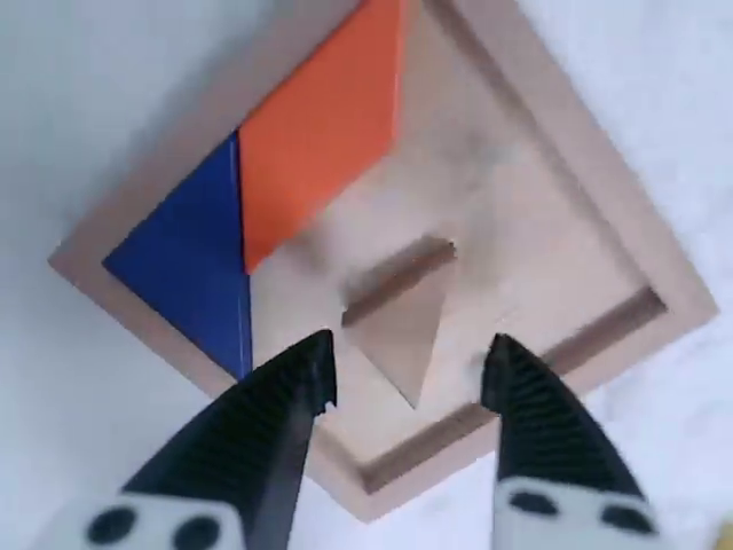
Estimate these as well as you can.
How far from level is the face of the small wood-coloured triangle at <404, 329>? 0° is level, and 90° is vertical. 3 degrees.
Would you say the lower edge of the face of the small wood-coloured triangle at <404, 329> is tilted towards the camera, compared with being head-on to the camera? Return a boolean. False
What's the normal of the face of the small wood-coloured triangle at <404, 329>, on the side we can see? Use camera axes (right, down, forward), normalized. [-0.01, 0.45, -0.89]
